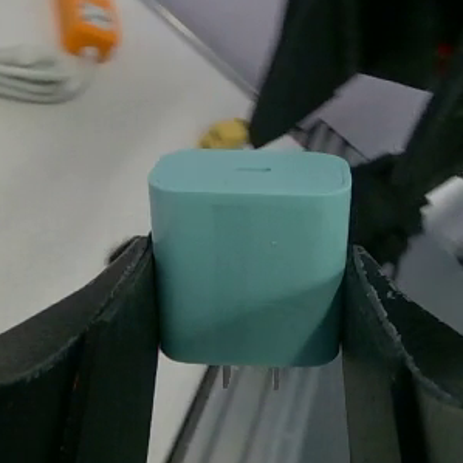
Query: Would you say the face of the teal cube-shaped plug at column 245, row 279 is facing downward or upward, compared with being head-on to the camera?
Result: Downward
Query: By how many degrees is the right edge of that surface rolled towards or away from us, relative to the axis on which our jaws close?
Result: 0°
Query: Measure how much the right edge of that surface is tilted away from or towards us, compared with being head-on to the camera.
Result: Towards us by 4°
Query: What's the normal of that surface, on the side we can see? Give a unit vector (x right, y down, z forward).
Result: (-0.09, 0.39, -0.91)
